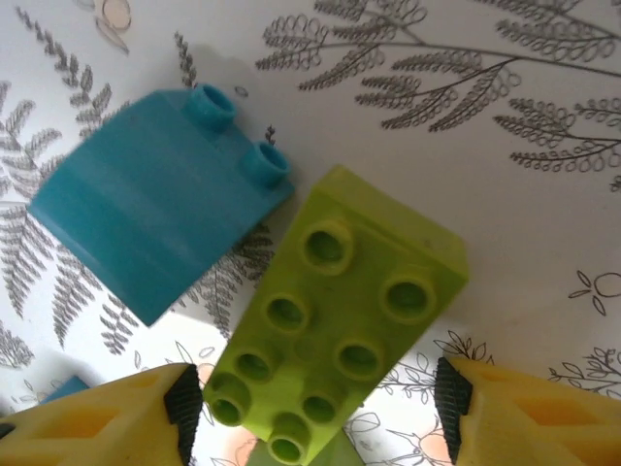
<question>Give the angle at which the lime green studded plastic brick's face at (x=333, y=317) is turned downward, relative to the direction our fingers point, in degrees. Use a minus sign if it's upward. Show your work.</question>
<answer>Normal (right, down, forward): (-0.25, 0.35, -0.90)
Fingers: (0.00, -0.42, 0.91)
Result: -4</answer>
